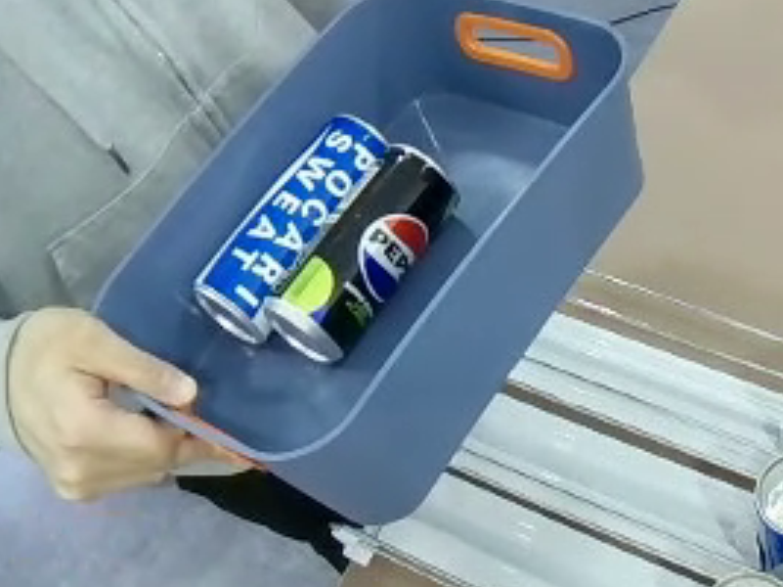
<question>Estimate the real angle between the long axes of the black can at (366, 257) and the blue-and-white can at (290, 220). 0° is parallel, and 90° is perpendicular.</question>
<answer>4°.</answer>
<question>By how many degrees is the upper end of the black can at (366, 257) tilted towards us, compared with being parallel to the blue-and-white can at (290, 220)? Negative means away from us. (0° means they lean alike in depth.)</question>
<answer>4</answer>
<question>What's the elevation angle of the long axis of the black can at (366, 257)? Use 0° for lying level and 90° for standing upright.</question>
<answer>1°.</answer>
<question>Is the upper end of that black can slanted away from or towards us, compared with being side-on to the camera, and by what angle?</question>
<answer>18° away.</answer>
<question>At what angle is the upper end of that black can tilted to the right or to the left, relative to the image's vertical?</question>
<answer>37° right.</answer>
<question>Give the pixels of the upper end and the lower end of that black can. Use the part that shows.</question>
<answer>(437, 166) and (297, 350)</answer>
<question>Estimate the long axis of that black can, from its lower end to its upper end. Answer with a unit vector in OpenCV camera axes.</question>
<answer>(0.57, -0.77, 0.30)</answer>
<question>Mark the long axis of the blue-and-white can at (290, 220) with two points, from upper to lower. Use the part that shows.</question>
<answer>(371, 126) and (212, 317)</answer>
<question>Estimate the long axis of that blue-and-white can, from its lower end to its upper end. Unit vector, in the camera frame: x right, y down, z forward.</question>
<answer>(0.56, -0.74, 0.37)</answer>
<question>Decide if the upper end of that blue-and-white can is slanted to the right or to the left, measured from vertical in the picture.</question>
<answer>Right.</answer>
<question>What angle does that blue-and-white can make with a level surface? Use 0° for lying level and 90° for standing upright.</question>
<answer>5°.</answer>
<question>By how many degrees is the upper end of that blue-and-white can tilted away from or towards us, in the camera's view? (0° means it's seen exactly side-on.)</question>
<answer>21° away.</answer>
